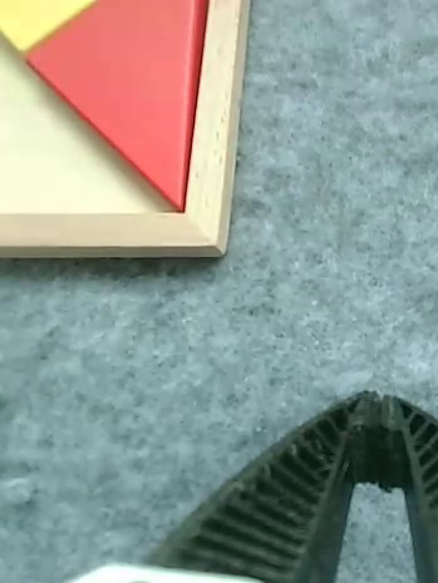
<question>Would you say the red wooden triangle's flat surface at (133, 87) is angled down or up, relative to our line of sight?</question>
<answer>up</answer>
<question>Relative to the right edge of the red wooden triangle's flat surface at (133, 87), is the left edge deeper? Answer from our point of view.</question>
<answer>yes</answer>
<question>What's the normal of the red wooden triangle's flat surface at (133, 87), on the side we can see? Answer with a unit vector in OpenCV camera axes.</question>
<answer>[-0.28, -0.28, -0.92]</answer>
